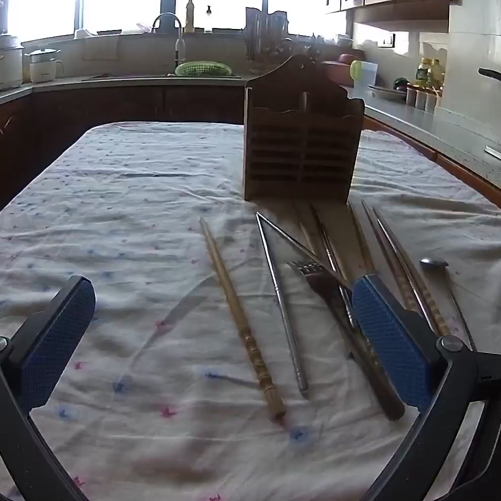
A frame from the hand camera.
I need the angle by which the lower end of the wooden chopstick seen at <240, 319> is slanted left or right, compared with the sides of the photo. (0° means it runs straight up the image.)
right by 22°
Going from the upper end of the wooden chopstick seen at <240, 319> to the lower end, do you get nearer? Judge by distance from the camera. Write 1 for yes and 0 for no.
1
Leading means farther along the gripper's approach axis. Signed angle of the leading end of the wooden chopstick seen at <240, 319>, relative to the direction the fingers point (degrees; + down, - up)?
-11
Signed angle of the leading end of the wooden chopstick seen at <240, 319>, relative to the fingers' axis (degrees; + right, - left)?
-14
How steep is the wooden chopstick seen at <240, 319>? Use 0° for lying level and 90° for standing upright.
1°
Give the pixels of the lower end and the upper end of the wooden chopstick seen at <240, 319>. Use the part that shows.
<281, 418> and <200, 217>
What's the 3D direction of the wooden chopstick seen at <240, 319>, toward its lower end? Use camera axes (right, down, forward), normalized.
(0.32, 0.60, -0.74)
